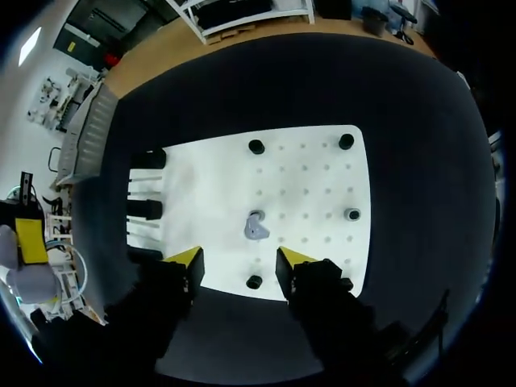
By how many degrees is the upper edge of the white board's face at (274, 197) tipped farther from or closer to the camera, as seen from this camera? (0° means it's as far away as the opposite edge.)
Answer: farther by 4°
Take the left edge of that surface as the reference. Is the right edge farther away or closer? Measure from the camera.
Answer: closer
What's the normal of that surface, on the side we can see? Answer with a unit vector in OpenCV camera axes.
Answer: [-0.25, -0.10, -0.96]
